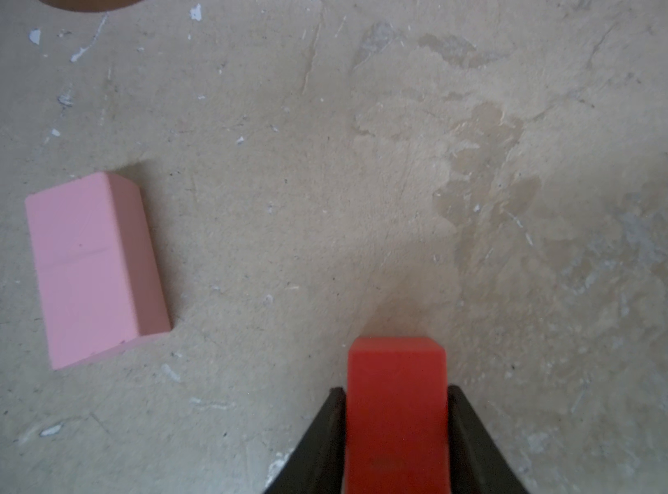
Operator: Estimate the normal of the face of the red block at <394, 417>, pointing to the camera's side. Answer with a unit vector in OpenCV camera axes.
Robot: (-0.19, -0.18, -0.97)
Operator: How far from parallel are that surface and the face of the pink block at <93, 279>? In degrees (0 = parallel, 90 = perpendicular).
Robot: 1 deg
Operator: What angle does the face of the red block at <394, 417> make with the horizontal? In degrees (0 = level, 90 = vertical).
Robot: 1 deg
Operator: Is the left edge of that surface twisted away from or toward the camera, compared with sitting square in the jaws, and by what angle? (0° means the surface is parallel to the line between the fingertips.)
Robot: Toward the camera by 1 deg
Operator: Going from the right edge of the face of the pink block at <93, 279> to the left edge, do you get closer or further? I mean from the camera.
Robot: Further
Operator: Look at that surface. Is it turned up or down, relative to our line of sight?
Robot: Up
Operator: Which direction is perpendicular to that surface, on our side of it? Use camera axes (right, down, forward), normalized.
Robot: (-0.19, -0.17, -0.97)
